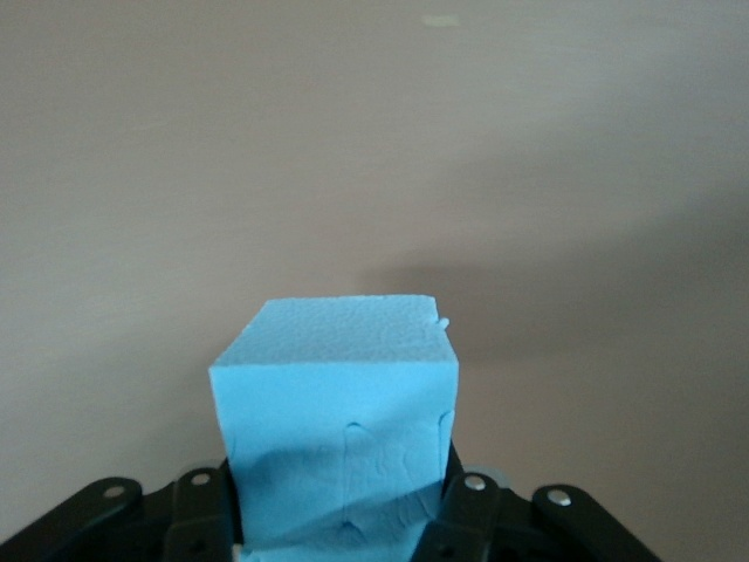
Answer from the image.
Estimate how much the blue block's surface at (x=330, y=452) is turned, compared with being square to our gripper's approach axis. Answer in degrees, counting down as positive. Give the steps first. Normal (right, down, forward): x=0.01, y=0.24, z=-0.97
Fingers: x=0.01, y=-0.08, z=1.00
Result: 9
